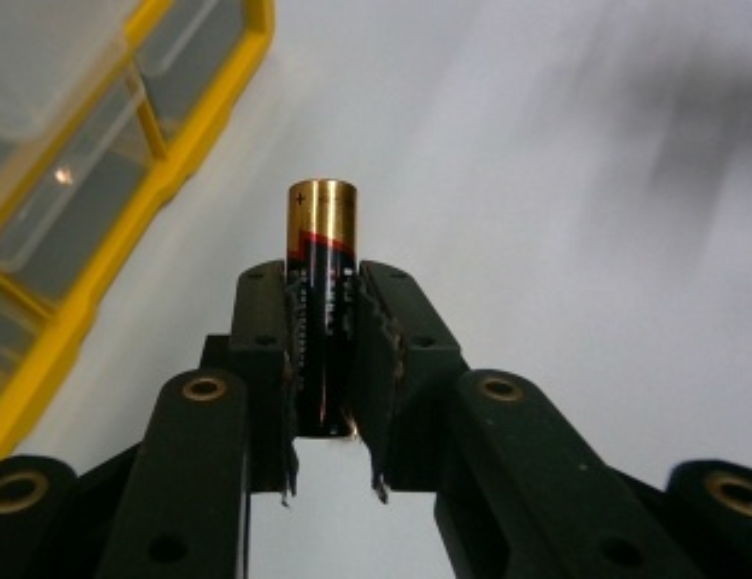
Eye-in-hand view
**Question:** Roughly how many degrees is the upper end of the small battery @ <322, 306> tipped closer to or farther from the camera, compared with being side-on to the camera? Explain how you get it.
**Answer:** Ends: upper <323, 179>; lower <321, 435>
Axis, lower to upper (right, down, forward): [0.00, -1.00, 0.09]
Result: 3° farther from the camera

